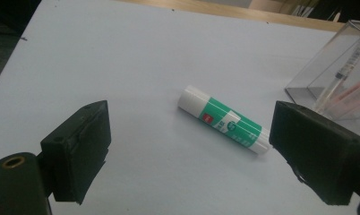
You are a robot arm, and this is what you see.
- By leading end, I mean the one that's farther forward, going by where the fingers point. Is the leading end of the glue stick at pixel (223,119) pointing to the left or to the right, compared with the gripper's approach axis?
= left
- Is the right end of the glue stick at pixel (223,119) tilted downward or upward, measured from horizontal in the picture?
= down
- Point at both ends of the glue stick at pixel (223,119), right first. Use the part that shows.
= (270,148) and (182,93)
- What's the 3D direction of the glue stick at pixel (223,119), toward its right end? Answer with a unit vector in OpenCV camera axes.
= [0.84, 0.53, -0.13]
